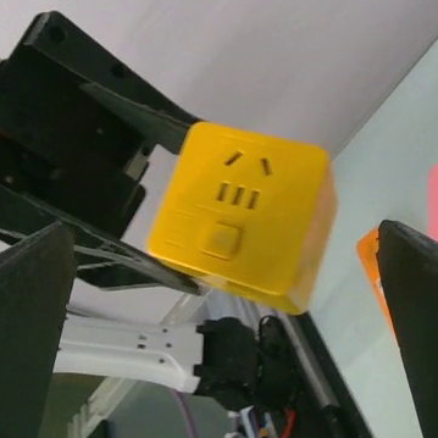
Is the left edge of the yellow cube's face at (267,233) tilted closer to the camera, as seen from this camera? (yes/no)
no
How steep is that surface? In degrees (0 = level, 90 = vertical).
40°
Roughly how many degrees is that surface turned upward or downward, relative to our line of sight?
14° upward
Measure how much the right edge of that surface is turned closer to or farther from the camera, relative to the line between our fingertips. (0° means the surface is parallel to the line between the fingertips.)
14° closer to the camera
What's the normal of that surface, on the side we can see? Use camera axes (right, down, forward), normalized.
[-0.27, -0.27, -0.92]
